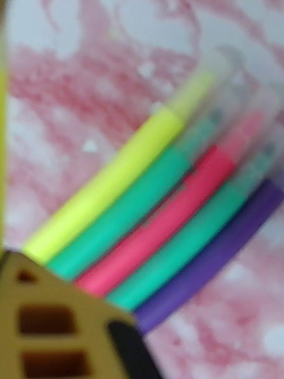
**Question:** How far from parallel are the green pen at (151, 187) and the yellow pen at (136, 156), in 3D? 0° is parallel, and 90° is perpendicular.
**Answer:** 2°

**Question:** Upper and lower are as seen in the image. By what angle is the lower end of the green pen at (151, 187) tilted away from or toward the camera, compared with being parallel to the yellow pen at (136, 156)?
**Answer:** 2° away from the camera

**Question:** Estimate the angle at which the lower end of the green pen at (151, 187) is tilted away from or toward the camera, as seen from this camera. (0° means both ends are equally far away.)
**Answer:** 2° away from the camera

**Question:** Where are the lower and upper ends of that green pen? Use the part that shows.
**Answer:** (54, 275) and (236, 90)

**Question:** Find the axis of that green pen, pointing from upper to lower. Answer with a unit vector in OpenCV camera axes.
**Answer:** x=-0.71, y=0.70, z=0.05

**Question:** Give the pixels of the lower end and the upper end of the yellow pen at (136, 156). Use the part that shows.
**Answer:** (29, 257) and (230, 46)

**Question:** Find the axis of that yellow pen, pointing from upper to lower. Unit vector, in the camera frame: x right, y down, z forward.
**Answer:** x=-0.71, y=0.71, z=0.01

